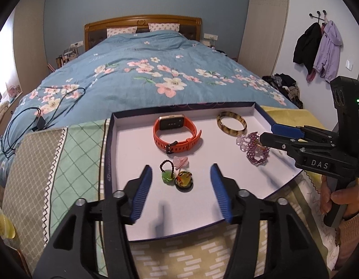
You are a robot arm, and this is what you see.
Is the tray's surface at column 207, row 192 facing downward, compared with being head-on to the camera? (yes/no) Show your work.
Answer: Normal (right, down, forward): x=0.09, y=-0.67, z=-0.74
Result: No
